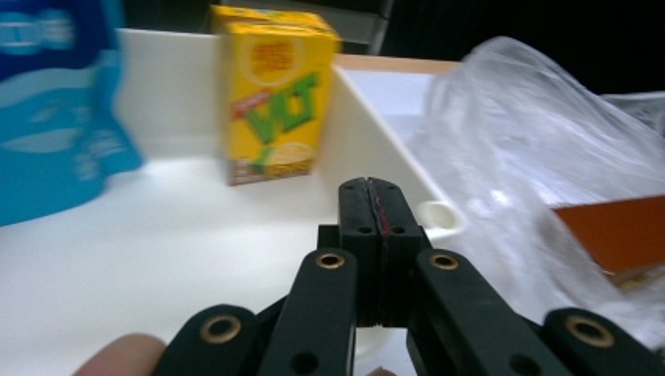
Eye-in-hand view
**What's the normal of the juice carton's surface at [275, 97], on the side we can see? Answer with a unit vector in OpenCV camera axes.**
(0.42, 0.65, -0.63)

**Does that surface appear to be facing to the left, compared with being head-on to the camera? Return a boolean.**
False

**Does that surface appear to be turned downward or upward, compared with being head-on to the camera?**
Down.

